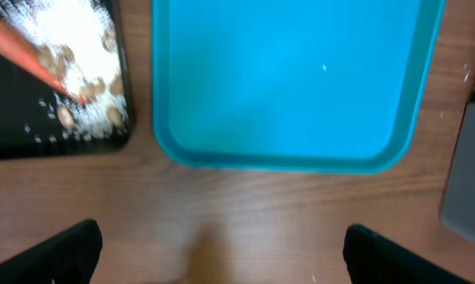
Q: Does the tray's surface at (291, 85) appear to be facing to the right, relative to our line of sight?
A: Yes
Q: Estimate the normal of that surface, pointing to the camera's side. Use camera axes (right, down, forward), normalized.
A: x=0.09, y=0.25, z=-0.97
